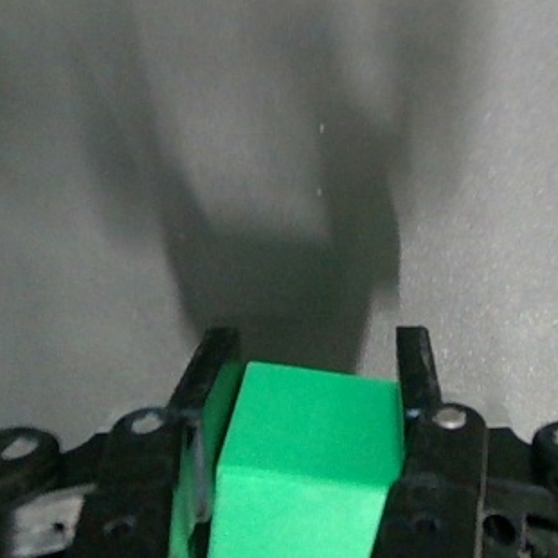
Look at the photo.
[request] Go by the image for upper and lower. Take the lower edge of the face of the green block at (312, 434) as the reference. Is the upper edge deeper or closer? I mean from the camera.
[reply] deeper
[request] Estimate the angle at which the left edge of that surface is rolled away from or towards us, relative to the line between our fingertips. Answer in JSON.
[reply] {"direction": "towards", "degrees": 5}
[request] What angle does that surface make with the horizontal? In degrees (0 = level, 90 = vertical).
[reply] 89°
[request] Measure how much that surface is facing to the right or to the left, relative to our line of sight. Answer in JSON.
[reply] {"direction": "right", "degrees": 2}
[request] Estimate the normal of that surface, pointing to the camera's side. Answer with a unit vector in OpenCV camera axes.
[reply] [0.01, -0.86, -0.51]
